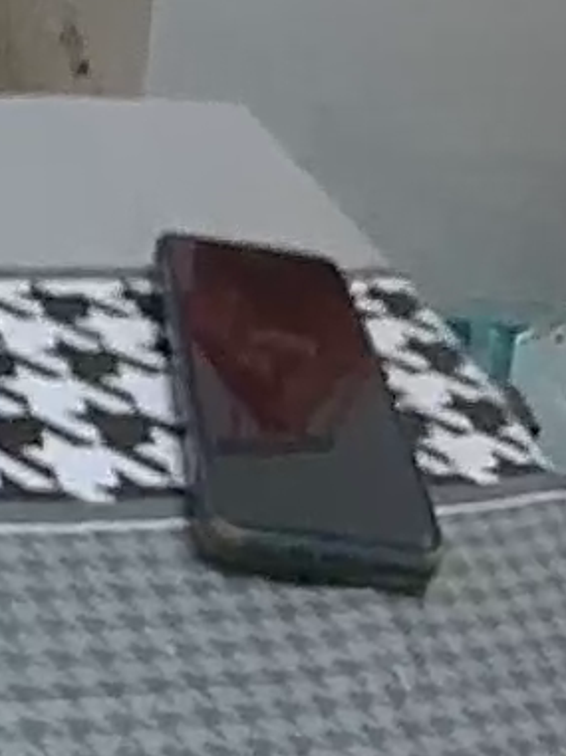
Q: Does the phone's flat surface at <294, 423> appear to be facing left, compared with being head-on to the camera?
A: no
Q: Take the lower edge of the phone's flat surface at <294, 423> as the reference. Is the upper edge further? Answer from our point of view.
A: yes
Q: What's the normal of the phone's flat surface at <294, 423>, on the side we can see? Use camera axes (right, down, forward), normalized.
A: x=0.26, y=-0.81, z=-0.52
